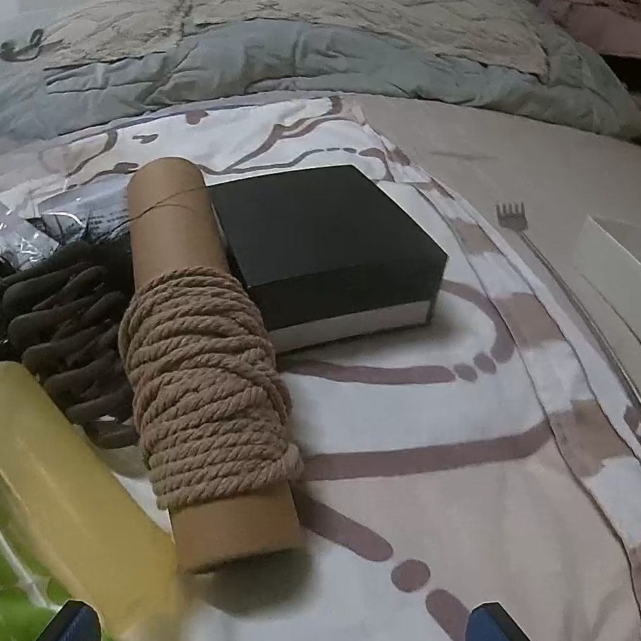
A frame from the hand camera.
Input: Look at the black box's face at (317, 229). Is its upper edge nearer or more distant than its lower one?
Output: more distant
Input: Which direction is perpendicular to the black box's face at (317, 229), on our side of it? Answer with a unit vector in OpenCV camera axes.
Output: (0.03, -0.72, -0.69)
